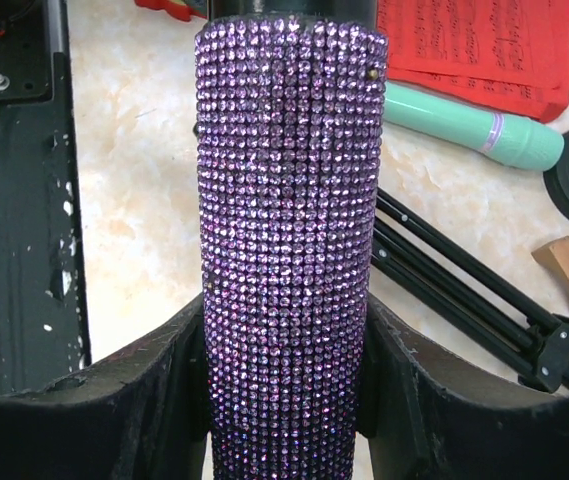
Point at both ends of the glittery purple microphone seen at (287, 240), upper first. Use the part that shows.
(286, 0) and (289, 479)

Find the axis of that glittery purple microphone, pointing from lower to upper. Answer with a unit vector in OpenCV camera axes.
[-0.01, -0.97, -0.23]

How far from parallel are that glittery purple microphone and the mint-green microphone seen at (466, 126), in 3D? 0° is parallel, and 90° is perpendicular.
72 deg

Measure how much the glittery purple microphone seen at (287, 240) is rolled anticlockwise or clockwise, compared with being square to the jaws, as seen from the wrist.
0 deg

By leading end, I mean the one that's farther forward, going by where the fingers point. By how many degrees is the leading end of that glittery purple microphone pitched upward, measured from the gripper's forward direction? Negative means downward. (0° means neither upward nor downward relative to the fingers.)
54

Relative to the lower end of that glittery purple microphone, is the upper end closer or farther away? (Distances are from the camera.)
Closer

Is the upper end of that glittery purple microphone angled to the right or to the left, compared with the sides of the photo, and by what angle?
0 deg

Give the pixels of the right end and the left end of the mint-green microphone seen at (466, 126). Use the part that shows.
(559, 157) and (382, 98)

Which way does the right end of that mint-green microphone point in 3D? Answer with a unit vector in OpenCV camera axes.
[0.94, 0.33, -0.09]

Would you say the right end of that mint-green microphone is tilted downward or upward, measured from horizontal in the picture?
Down

